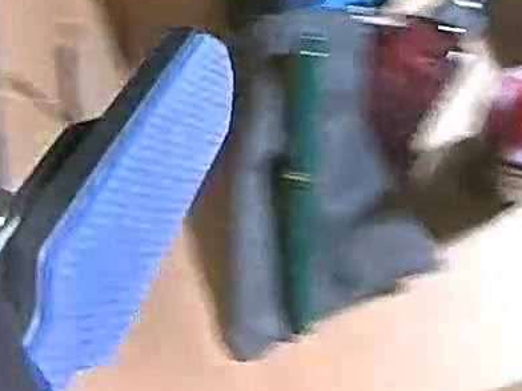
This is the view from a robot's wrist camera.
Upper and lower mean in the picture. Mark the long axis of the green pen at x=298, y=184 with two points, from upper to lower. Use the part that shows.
x=305, y=35 and x=297, y=333
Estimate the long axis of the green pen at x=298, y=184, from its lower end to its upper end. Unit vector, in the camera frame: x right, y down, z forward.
x=0.04, y=-0.95, z=-0.31
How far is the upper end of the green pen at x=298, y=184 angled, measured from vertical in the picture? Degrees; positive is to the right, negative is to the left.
1
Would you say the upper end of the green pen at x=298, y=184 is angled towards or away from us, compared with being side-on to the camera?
towards us
